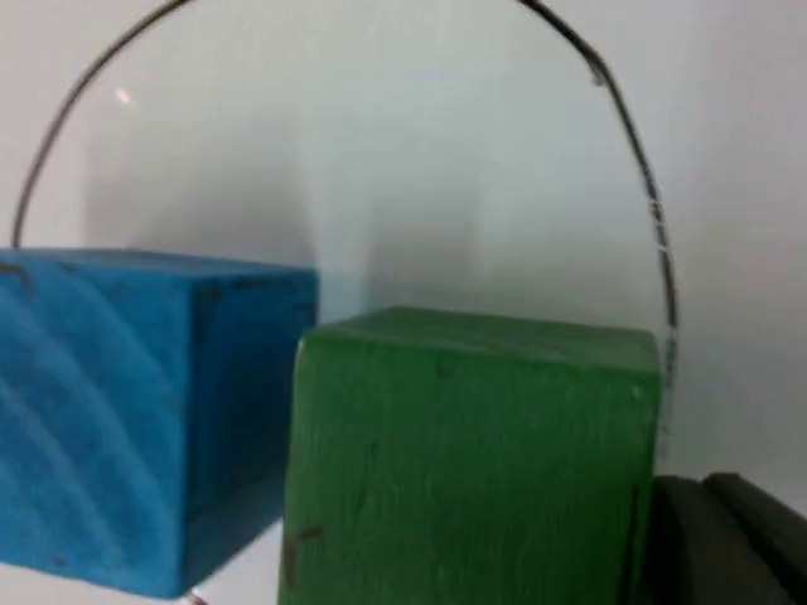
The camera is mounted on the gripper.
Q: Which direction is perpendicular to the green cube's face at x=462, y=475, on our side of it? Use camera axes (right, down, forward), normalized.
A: (-0.23, -0.02, -0.97)
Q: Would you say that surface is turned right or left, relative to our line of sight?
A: Left
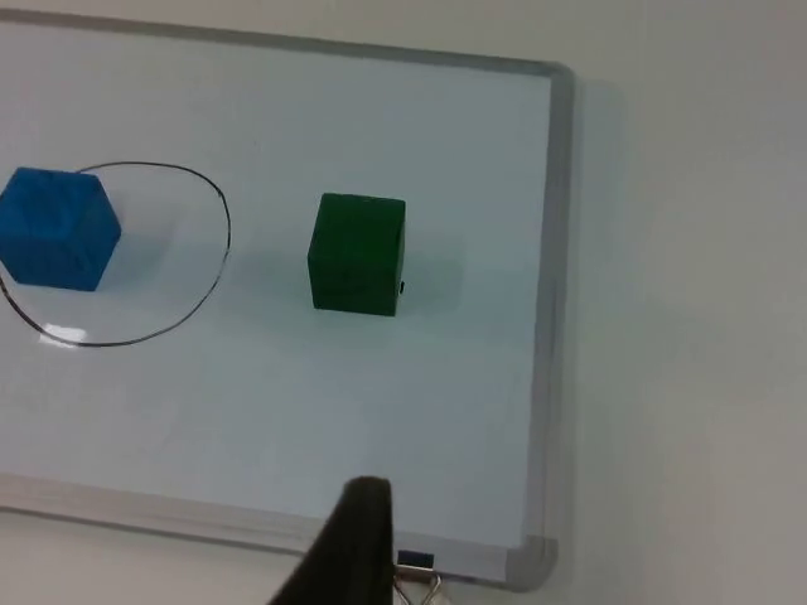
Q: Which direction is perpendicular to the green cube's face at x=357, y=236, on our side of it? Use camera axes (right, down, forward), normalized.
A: (0.01, -0.56, -0.83)
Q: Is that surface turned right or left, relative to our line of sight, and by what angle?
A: 3° left
